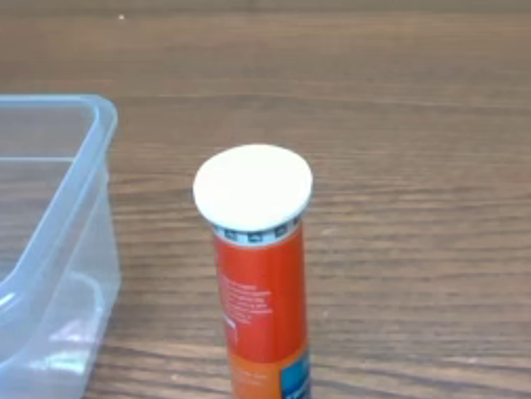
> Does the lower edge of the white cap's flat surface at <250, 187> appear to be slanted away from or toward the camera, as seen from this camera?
Toward
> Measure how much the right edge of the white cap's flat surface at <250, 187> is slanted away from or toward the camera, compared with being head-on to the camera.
6° toward
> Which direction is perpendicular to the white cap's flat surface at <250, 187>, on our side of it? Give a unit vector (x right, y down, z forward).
x=-0.06, y=-0.70, z=-0.71
